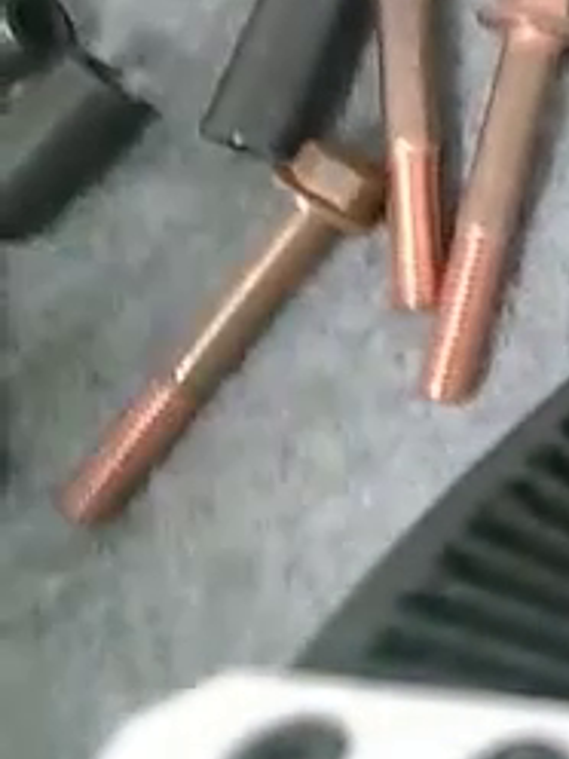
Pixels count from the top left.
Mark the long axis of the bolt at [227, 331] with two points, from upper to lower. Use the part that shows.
[364, 158] and [78, 525]
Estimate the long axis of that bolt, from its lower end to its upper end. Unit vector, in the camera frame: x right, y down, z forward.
x=0.54, y=-0.79, z=-0.30
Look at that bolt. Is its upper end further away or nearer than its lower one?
Nearer.
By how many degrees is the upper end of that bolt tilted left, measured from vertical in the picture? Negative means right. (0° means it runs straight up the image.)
-38
